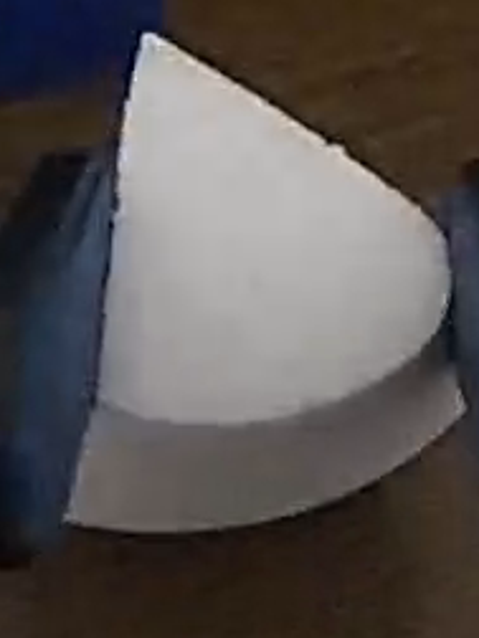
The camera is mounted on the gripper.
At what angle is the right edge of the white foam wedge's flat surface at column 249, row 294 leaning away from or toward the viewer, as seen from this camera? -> 5° away.
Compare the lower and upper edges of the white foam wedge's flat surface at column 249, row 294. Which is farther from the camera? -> Upper.
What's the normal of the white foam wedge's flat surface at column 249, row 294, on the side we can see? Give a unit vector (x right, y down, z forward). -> x=0.07, y=-0.31, z=-0.95
